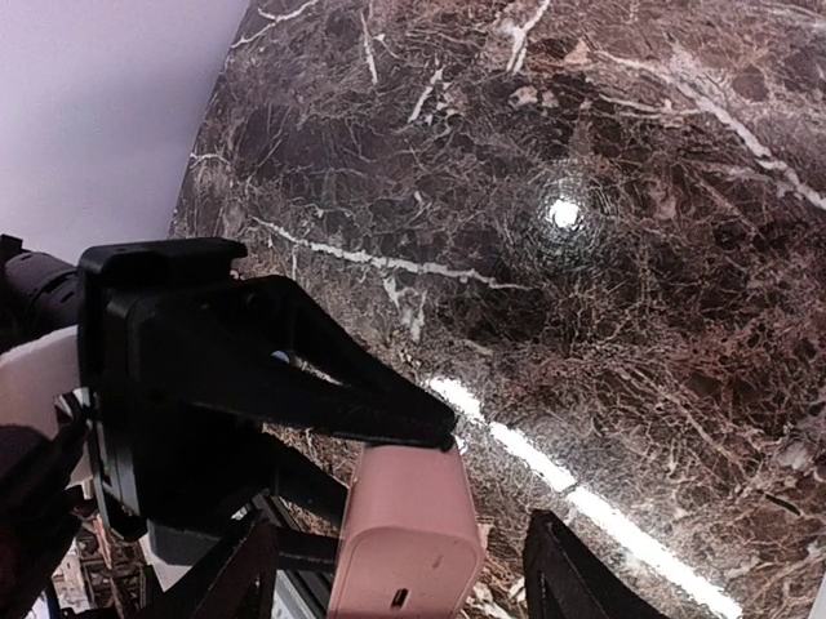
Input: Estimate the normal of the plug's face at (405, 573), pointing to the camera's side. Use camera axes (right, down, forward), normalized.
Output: (0.03, 0.24, -0.97)
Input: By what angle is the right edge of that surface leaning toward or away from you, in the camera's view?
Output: 2° away
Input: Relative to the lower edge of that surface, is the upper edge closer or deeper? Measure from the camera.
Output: Closer
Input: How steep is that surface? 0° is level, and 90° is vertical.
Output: 47°
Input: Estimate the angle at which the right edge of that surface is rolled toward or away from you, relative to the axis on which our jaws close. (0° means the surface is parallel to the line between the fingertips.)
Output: 1° away
